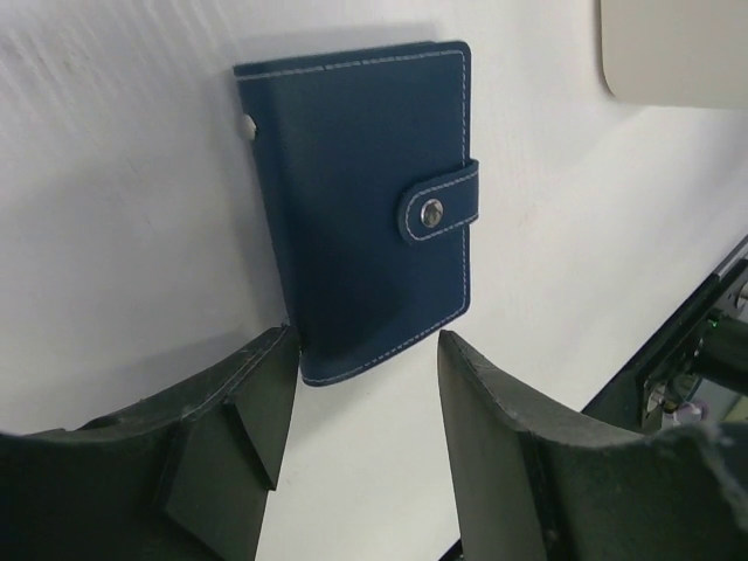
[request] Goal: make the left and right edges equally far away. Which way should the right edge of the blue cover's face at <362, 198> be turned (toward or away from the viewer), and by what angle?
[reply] turn it toward the viewer by 32°
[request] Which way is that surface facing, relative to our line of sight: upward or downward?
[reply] down
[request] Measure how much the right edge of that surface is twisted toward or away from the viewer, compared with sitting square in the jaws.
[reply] away by 34°
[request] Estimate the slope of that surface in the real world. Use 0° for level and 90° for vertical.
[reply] 1°
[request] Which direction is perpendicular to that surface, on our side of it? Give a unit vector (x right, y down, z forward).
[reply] (0.54, 0.36, -0.76)
